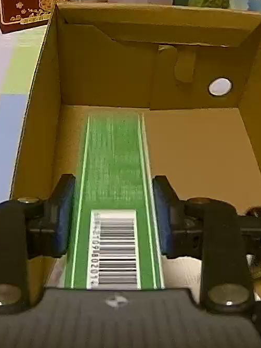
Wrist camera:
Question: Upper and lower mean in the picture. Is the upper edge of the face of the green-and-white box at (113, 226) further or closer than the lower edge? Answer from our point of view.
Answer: Further

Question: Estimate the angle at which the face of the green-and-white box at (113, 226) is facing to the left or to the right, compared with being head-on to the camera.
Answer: 2° left

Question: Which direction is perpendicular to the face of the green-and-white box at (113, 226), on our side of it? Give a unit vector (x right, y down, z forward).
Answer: [0.01, -0.75, -0.66]

